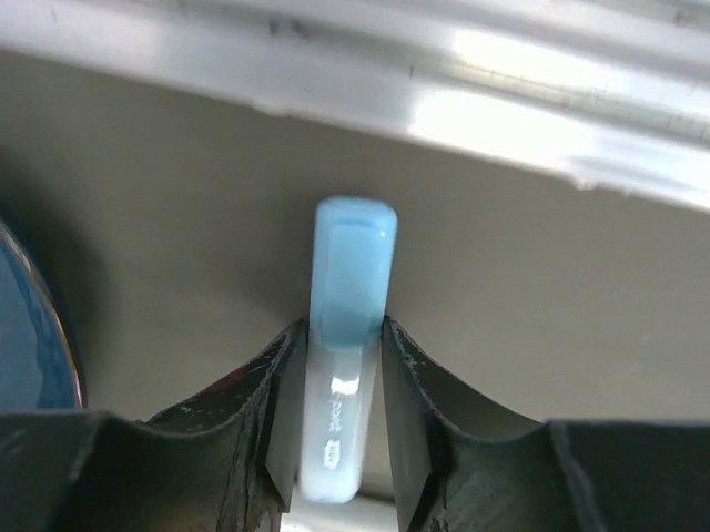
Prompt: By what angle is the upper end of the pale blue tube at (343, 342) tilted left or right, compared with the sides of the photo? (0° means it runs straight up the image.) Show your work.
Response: Ends: upper (357, 197); lower (328, 502)
Result: 6° right

